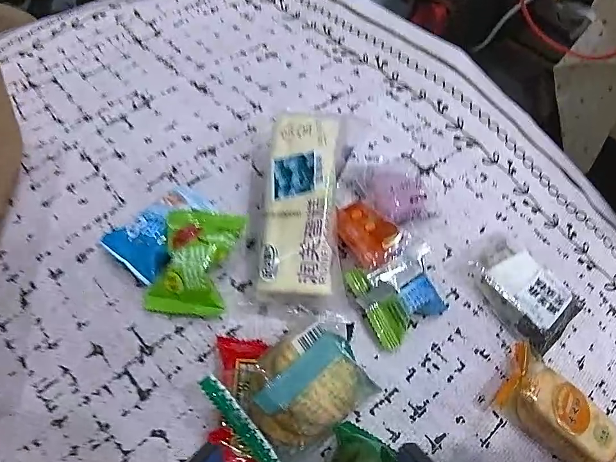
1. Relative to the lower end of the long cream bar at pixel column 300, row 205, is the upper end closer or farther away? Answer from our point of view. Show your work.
Ends: upper column 305, row 114; lower column 295, row 296
Axis, lower to upper (right, down, forward): [0.04, -0.90, 0.43]
Result: farther away
